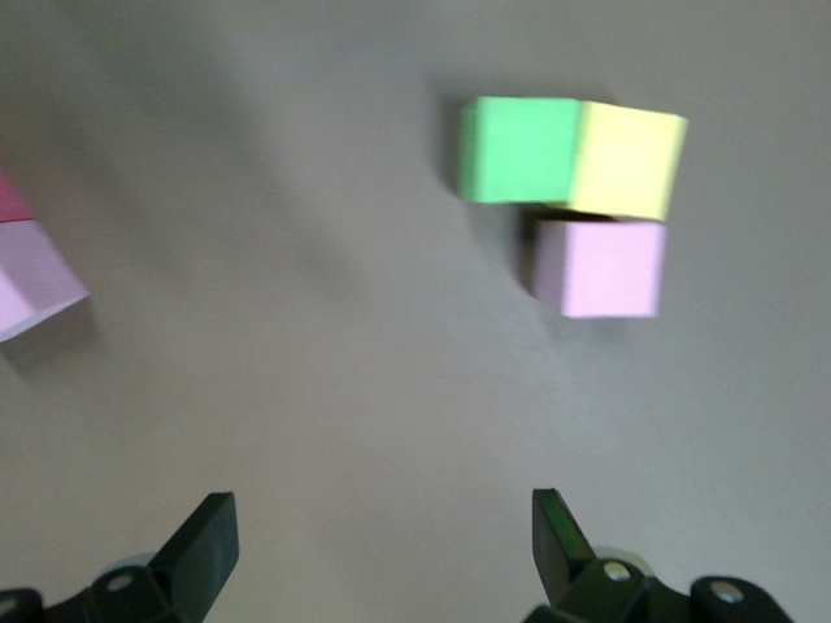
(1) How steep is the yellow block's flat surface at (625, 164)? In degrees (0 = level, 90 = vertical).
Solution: 1°
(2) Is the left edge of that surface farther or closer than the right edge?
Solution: closer
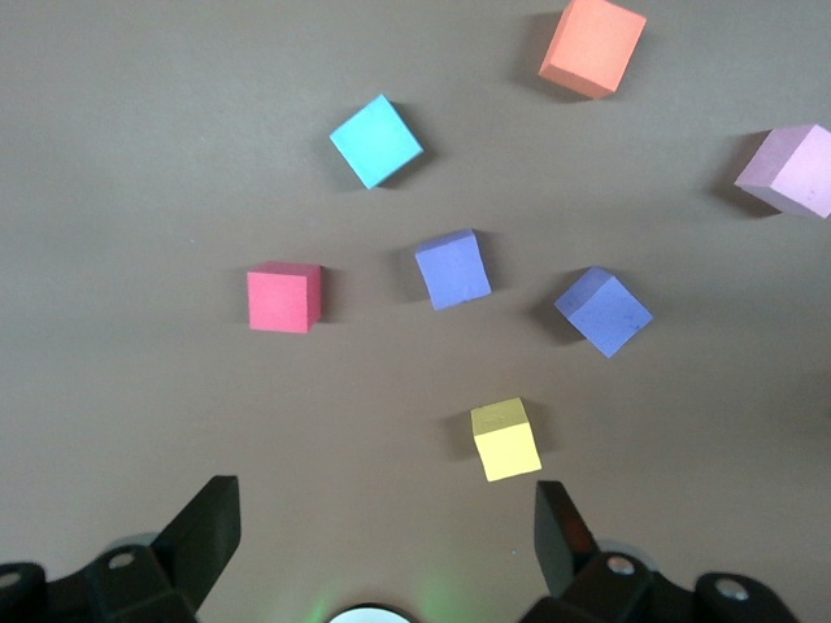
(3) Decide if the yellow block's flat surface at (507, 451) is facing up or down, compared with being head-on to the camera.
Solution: down
